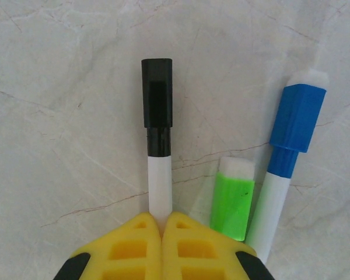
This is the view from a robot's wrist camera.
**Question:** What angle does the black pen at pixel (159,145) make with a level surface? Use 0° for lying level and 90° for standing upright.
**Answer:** 4 deg.

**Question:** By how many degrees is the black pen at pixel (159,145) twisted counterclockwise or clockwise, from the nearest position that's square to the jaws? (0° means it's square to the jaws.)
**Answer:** 0 deg.

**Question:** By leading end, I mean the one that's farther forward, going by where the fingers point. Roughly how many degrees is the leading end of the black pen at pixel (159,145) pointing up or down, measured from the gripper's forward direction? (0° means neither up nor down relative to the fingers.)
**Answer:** Up by 73 deg.

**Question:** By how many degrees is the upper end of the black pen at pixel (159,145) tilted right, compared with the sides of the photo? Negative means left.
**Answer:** -1

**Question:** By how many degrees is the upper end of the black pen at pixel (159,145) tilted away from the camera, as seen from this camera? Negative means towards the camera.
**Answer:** -11

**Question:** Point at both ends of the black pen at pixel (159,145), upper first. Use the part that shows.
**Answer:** (158,58) and (160,233)

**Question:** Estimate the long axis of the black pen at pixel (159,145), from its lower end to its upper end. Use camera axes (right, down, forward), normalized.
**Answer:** (0.00, -0.99, -0.15)

